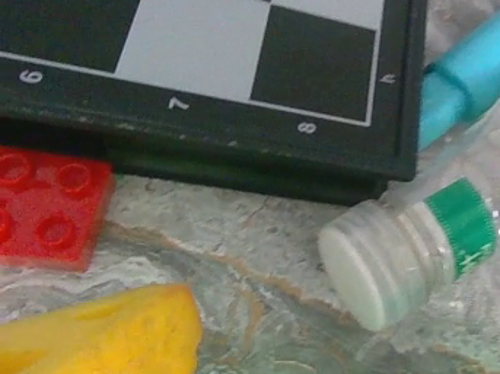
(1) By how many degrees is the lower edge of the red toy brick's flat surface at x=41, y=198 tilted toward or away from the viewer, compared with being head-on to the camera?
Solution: Toward the viewer by 16°
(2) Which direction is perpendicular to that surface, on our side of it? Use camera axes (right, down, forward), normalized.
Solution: [0.13, -0.28, -0.95]
